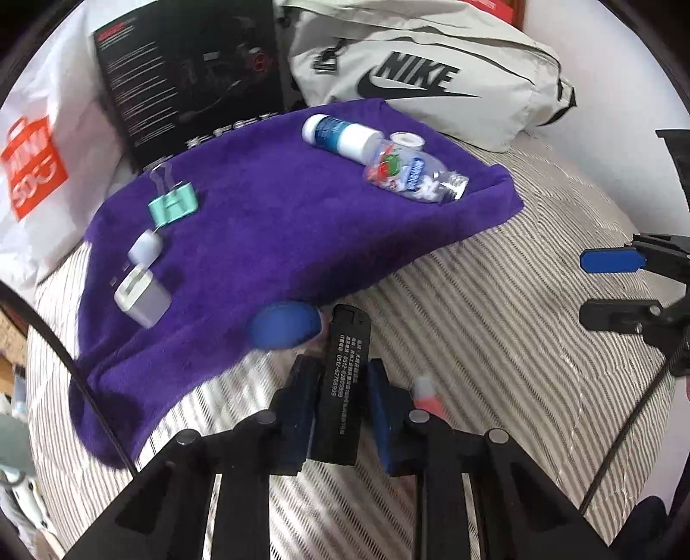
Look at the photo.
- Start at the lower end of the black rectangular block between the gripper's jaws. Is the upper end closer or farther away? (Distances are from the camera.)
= Farther away
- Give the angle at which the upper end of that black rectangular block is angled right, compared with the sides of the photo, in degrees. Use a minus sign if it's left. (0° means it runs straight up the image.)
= 8
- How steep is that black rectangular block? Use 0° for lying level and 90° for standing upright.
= 3 degrees
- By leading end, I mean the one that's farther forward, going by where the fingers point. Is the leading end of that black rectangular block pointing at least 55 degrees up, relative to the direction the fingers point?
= No
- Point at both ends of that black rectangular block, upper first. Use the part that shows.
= (354, 305) and (332, 464)
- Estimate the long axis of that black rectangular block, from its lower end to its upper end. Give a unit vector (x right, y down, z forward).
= x=0.13, y=-0.81, z=0.58
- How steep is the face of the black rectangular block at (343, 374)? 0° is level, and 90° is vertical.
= 9 degrees
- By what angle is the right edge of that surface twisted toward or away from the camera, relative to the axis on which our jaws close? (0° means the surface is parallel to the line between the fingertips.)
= Away by 8 degrees
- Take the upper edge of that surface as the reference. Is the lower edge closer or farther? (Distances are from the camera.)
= Closer
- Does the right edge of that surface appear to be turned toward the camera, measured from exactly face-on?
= No
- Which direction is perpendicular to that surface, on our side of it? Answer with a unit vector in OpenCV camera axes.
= x=0.17, y=-0.57, z=-0.81
